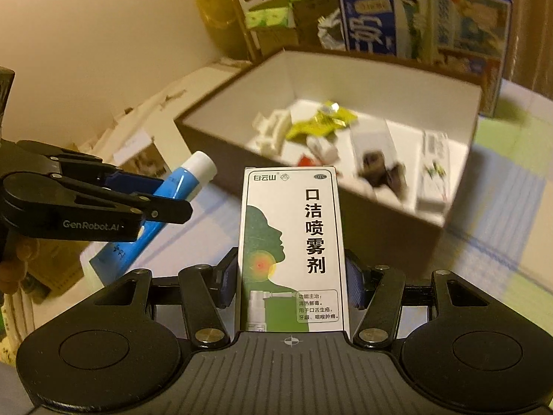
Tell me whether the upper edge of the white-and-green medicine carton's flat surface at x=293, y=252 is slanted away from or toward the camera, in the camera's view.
away

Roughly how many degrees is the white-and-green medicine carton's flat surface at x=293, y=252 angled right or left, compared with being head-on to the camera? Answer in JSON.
{"direction": "left", "degrees": 2}

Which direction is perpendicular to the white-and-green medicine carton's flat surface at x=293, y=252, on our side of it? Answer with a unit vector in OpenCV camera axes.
x=-0.09, y=-0.47, z=-0.88

